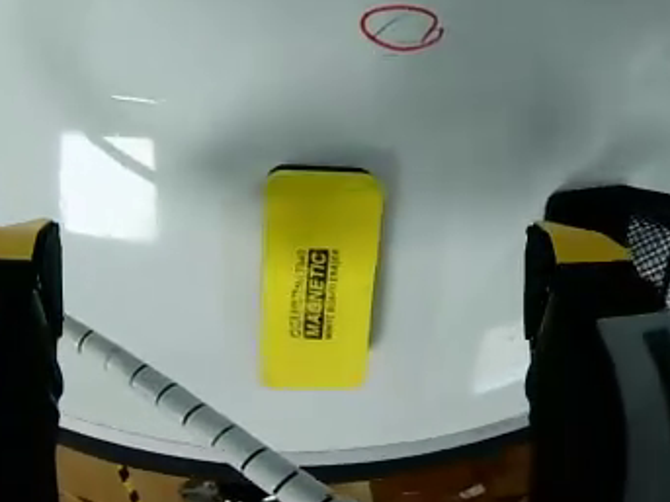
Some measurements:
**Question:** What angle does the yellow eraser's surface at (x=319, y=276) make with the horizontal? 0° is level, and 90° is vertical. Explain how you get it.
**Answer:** Normal (right, down, forward): x=0.07, y=0.34, z=-0.94
Up: x=0.12, y=0.35, z=-0.93
Result: 3°

